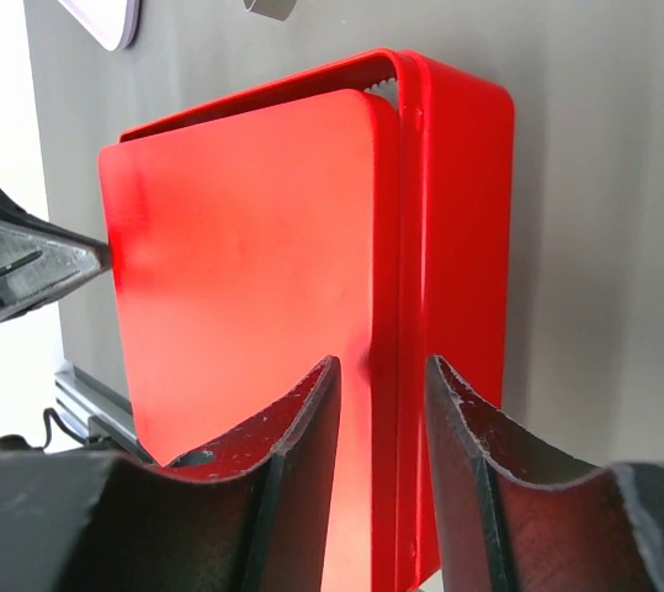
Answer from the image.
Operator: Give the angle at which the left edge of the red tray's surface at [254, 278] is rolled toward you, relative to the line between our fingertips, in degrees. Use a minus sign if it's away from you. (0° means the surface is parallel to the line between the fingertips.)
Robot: -44
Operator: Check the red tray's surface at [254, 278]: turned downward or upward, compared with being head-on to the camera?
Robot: Down
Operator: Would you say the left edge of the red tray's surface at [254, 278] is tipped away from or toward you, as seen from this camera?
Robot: Away
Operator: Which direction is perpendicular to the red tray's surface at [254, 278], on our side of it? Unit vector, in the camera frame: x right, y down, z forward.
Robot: (-0.77, 0.13, -0.62)
